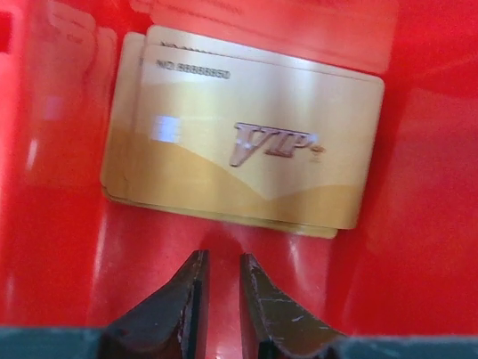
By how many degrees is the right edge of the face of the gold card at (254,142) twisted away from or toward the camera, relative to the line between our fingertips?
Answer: Away by 4 degrees
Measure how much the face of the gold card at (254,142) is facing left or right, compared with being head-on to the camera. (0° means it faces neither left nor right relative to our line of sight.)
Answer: Right by 9 degrees
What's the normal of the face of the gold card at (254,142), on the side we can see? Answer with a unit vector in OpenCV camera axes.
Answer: (0.11, 0.11, -0.99)
